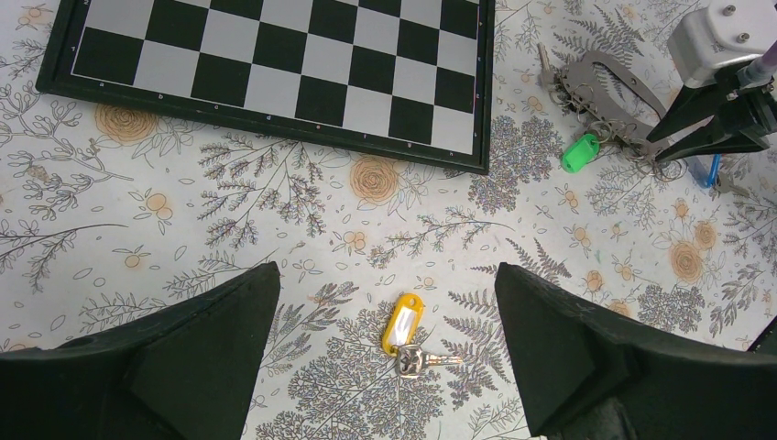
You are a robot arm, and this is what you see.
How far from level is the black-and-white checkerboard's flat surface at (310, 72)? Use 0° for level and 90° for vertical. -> 0 degrees
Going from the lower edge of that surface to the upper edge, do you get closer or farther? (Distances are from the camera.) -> farther
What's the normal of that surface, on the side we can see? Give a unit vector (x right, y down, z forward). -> x=0.26, y=-0.18, z=-0.95
